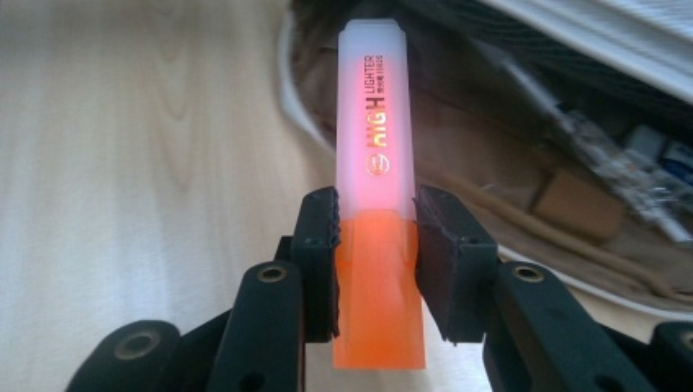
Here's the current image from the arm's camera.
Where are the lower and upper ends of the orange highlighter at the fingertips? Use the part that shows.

[382, 369] and [374, 19]

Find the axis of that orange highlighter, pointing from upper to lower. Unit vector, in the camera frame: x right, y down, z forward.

(-0.02, 0.91, -0.41)

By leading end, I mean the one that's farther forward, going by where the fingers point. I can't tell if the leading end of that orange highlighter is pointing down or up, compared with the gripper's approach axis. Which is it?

Up.

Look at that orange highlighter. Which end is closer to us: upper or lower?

The lower end.

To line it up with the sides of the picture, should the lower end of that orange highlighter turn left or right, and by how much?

Turn it 1 degree left.

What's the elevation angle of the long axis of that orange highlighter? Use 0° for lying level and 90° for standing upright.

0 degrees.

